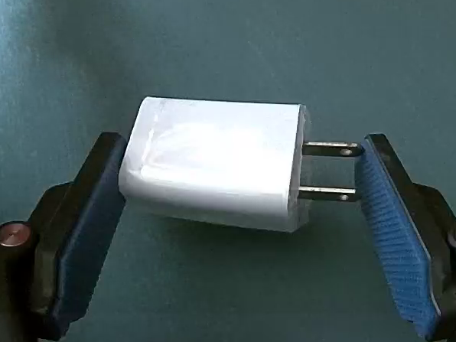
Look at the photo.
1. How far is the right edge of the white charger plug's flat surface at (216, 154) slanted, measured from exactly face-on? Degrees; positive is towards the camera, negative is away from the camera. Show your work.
Normal (right, down, forward): x=-0.17, y=-0.38, z=-0.91
Result: 12
